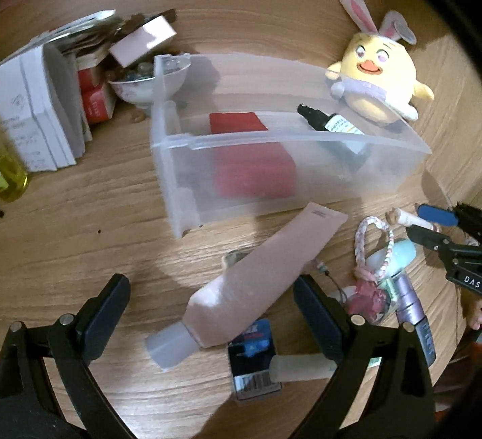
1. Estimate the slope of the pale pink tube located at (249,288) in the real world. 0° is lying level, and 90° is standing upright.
1°.
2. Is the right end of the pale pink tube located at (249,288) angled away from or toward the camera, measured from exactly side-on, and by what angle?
23° away from the camera.
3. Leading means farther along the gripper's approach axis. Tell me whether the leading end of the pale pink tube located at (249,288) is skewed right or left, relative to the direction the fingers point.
Right.
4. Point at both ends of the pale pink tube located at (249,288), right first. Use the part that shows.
(333,202) and (153,359)
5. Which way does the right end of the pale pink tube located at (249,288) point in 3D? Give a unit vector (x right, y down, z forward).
x=0.72, y=-0.53, z=0.44
